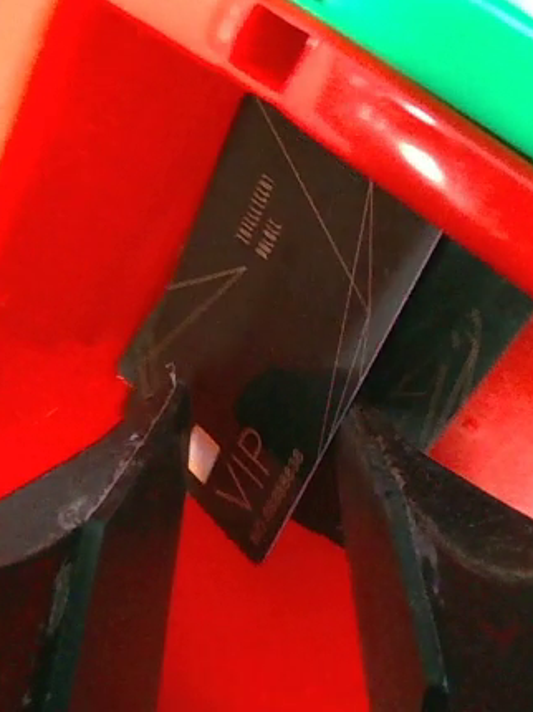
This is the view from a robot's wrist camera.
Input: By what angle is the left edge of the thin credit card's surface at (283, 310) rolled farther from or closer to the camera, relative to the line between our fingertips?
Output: farther by 37°
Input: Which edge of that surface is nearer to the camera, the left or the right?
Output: right
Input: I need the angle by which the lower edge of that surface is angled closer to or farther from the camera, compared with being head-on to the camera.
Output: farther by 8°
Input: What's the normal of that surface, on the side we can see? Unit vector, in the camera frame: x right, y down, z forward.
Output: [-0.60, 0.16, -0.78]
